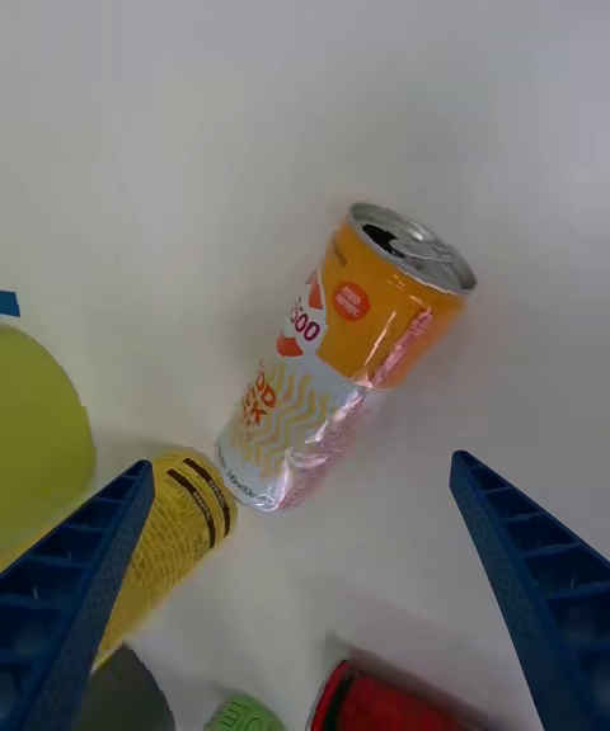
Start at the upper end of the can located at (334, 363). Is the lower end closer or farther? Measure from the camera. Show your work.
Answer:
Ends: lower (237, 497); upper (429, 229)
Axis, upper to lower (right, down, forward): [-0.47, 0.70, 0.54]
Result: Farther
